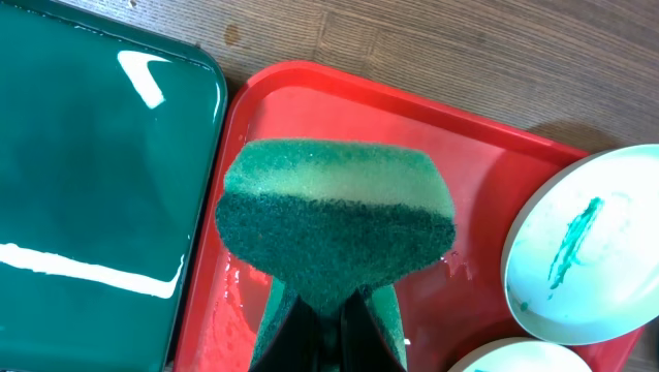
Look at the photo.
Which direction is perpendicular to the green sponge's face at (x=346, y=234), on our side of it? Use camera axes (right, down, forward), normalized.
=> [-0.01, 0.24, -0.97]
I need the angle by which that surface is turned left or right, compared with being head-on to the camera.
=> Right by 3°
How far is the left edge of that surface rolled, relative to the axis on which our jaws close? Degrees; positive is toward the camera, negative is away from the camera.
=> 0
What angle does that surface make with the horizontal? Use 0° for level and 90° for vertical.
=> 9°
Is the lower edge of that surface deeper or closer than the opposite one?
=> Deeper
